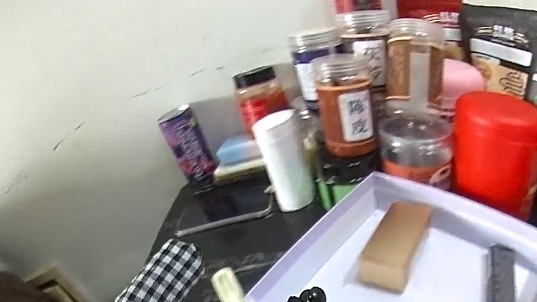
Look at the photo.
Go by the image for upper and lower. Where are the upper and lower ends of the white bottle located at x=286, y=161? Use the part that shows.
x=271, y=113 and x=300, y=209
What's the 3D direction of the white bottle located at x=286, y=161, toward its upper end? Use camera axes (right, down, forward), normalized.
(-0.28, -0.86, -0.42)
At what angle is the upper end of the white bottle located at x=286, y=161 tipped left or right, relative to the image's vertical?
left by 17°
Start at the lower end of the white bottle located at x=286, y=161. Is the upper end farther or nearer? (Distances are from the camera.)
nearer
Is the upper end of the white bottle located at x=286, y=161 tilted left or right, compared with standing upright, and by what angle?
0°
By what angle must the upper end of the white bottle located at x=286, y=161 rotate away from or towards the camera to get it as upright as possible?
0°
